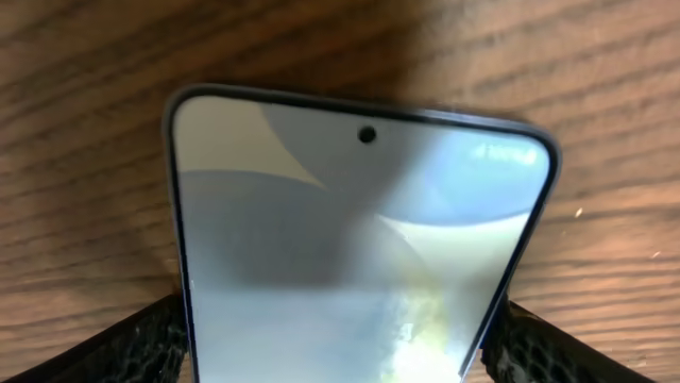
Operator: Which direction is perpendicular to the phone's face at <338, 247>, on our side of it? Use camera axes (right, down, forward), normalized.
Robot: x=0.00, y=0.41, z=-0.91
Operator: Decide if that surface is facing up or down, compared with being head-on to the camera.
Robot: down
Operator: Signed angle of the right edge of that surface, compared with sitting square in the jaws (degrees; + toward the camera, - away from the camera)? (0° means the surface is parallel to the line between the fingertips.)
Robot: 0
